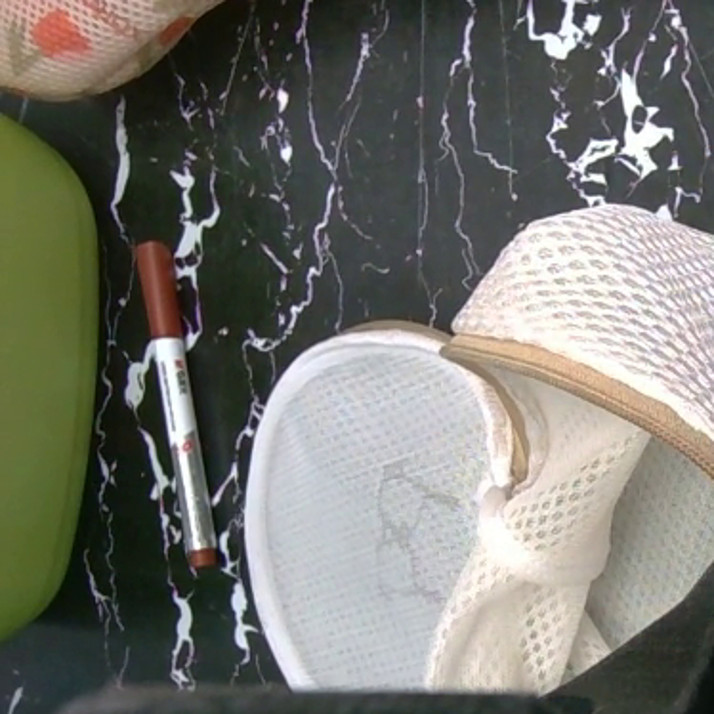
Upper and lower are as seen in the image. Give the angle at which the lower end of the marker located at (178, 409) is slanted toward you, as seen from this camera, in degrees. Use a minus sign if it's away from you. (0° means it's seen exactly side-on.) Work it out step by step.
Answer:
Ends: lower (204, 569); upper (151, 243)
Axis, upper to lower (right, down, forward): [0.11, 0.98, -0.15]
Result: 7
